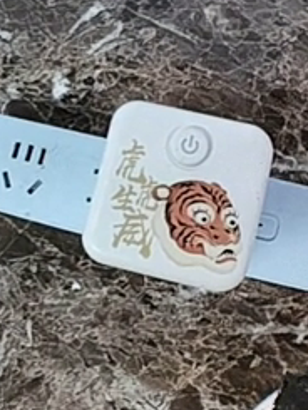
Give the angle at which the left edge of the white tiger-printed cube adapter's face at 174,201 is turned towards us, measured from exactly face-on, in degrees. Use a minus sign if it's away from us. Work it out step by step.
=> Normal (right, down, forward): x=-0.03, y=-0.09, z=-1.00
Result: 0
